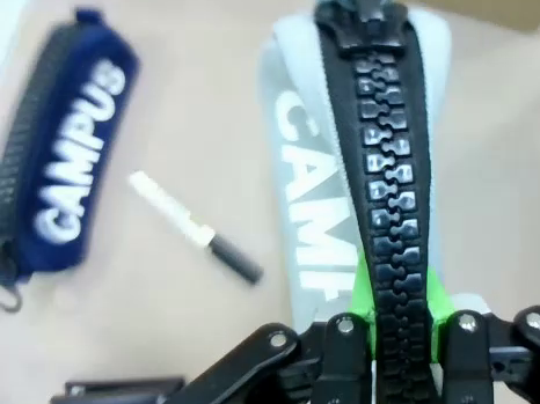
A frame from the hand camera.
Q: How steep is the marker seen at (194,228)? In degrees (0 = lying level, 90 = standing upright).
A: 4 degrees
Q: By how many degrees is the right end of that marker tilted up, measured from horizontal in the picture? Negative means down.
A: -38
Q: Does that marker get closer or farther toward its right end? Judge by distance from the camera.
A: closer
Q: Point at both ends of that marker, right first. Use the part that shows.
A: (260,278) and (130,175)
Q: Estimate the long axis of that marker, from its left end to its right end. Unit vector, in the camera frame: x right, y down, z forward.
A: (0.80, 0.58, -0.16)
